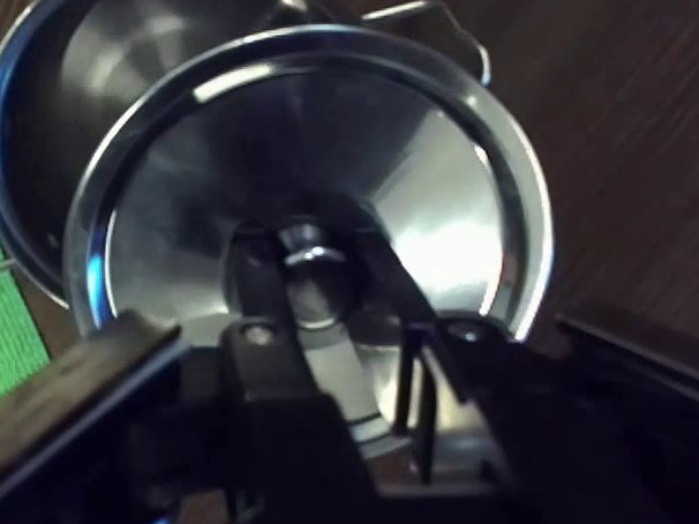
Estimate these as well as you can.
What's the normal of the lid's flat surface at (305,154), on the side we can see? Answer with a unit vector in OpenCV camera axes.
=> [0.19, 0.38, -0.90]
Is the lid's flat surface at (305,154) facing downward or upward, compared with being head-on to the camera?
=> Down
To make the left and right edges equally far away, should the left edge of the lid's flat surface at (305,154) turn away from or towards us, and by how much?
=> Turn it 9° away from us
